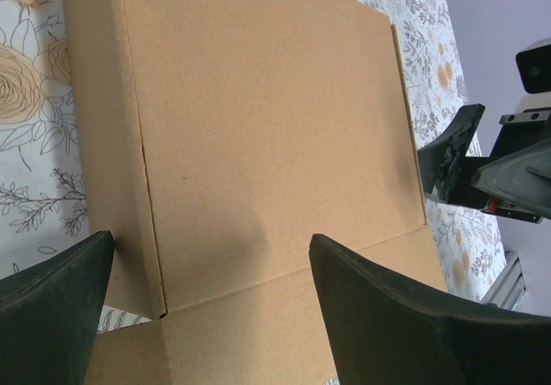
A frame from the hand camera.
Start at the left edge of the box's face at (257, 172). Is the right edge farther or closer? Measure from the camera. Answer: Farther.
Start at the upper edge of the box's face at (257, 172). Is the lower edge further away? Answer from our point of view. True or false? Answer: False.
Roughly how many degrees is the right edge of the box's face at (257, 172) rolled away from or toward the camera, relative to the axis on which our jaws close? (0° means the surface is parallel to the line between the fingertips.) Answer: Away from the camera by 37°.
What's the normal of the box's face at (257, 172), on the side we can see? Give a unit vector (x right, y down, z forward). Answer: x=0.72, y=-0.17, z=-0.68
